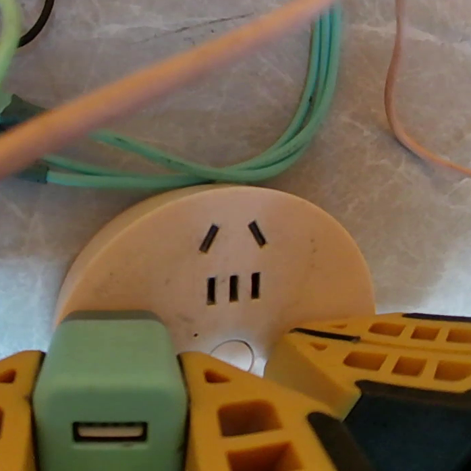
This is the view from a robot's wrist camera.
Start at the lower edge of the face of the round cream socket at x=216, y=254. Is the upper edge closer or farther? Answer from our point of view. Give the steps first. Normal (right, down, forward): (0.29, 0.16, -0.94)
Result: closer
